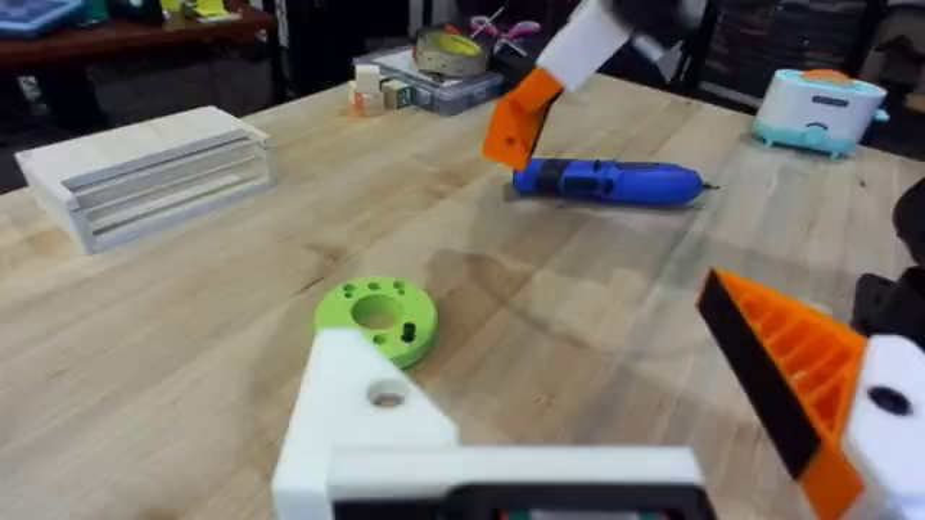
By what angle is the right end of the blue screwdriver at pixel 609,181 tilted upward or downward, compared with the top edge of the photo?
4 degrees downward

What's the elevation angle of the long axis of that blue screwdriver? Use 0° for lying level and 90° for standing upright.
3 degrees

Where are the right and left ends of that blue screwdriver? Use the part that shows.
715,189 and 513,174

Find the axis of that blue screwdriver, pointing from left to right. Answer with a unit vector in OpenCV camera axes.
x=1.00, y=0.08, z=-0.05

